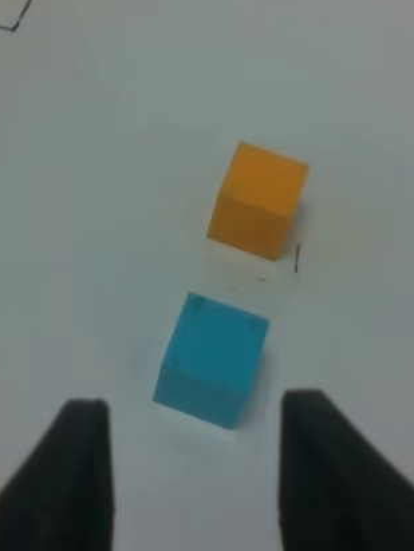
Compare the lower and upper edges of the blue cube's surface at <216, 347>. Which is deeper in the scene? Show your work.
Normal (right, down, forward): x=0.16, y=-0.55, z=-0.82
Result: the upper edge

